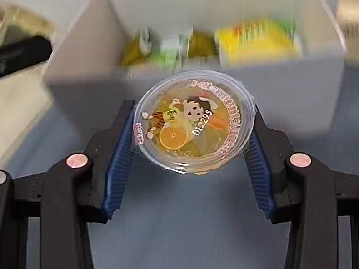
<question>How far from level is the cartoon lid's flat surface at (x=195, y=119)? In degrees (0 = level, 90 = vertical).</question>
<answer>16 degrees</answer>
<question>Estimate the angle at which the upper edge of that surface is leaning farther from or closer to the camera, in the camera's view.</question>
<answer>farther by 21 degrees</answer>
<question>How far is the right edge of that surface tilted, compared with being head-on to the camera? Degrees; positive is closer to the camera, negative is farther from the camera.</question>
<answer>7</answer>
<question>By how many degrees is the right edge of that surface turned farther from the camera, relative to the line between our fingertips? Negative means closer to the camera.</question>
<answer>-8</answer>
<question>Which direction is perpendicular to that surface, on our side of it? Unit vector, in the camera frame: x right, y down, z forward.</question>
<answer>x=-0.16, y=-0.30, z=-0.94</answer>
